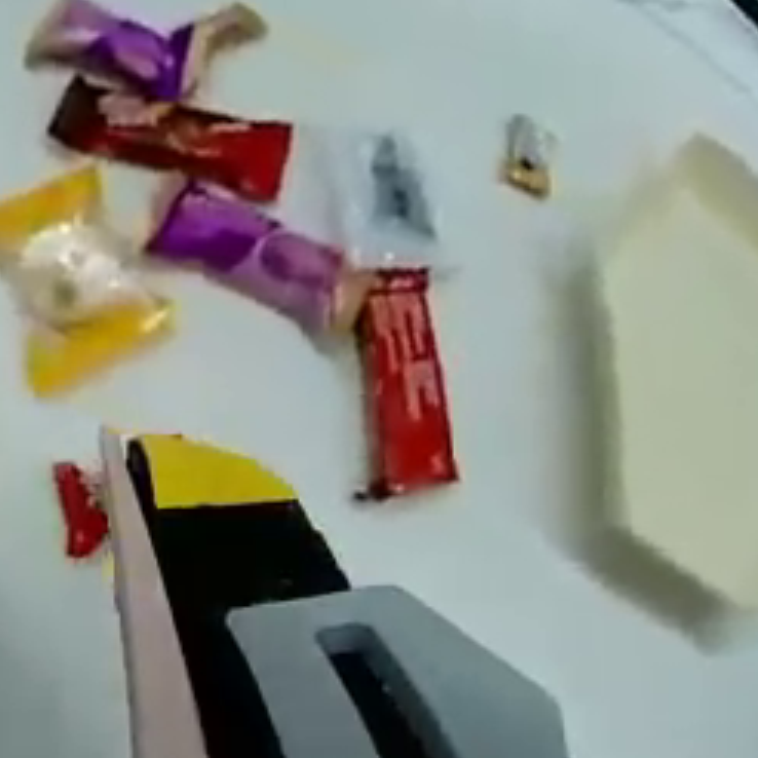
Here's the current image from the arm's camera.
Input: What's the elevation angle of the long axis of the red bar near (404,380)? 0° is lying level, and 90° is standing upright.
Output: 2 deg
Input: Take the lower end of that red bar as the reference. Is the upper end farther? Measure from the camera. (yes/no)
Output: Yes
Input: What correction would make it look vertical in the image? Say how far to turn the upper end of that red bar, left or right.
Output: Turn it 7 deg right
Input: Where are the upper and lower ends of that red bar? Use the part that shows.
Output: (386,268) and (415,492)
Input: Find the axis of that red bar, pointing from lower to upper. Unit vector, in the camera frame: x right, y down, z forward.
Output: [-0.15, -0.95, 0.26]
